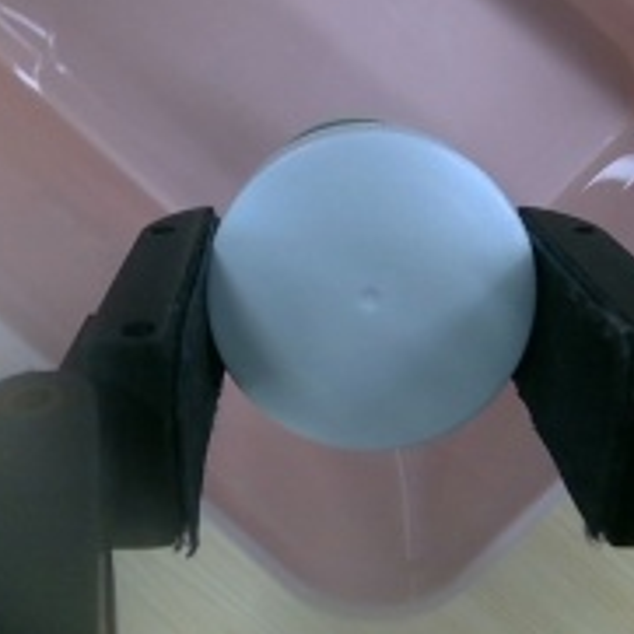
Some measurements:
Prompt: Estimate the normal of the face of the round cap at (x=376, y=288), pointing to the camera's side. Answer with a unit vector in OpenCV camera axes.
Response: x=0.00, y=0.12, z=-0.99

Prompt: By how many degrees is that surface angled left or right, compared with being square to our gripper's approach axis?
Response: left by 2°

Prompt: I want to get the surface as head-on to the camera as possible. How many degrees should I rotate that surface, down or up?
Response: turn it up by 5°

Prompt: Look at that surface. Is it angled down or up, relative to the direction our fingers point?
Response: up

